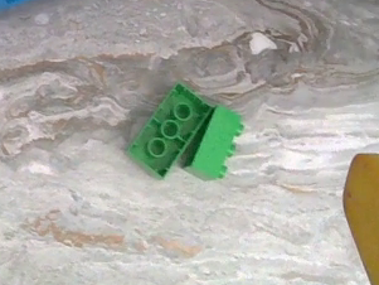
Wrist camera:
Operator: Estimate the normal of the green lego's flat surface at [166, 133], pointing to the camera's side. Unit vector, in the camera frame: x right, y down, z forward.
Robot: x=0.16, y=-0.11, z=-0.98
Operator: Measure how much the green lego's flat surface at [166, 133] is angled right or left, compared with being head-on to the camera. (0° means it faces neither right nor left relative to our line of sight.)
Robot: 7 degrees right
